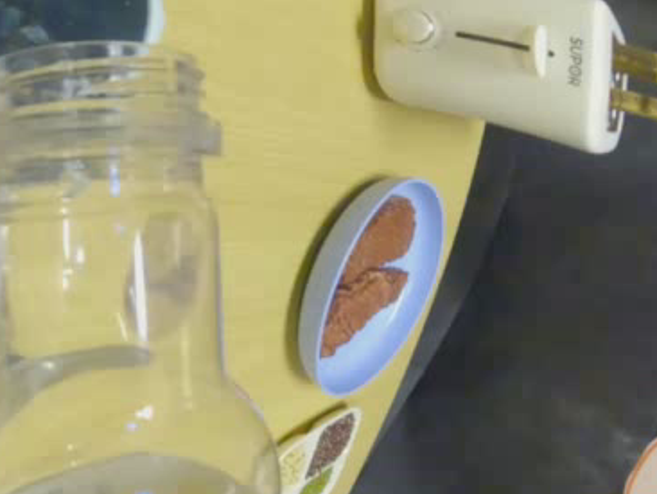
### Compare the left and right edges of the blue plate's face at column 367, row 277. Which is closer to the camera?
The left edge

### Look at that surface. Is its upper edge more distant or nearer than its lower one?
Nearer

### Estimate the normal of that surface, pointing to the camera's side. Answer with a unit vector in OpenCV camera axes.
[0.82, 0.32, -0.47]

